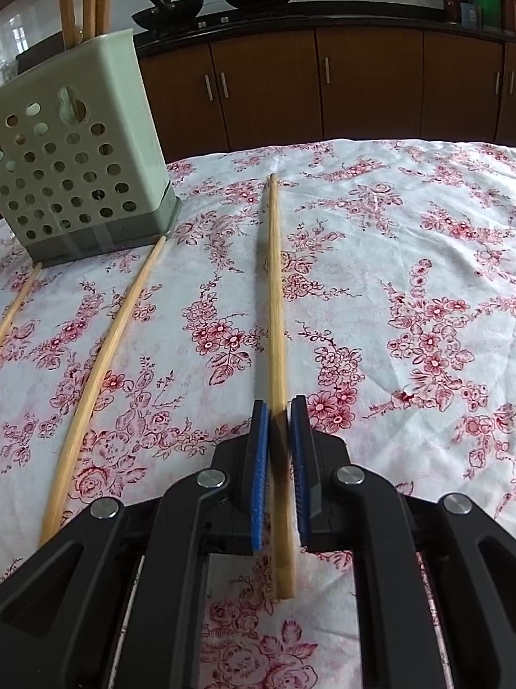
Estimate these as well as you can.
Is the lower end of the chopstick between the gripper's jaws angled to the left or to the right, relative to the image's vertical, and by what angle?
right by 1 degree
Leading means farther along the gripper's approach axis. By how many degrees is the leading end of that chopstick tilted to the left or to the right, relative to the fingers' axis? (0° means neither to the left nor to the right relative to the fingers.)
left by 2 degrees
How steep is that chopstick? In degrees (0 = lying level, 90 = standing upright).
1 degree
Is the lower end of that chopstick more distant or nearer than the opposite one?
nearer
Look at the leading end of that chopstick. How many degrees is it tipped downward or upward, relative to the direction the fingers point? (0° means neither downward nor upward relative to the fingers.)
up by 33 degrees
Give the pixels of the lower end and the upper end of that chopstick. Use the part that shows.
(x=284, y=599) and (x=273, y=174)
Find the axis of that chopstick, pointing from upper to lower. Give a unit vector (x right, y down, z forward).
(-0.02, 0.78, -0.62)
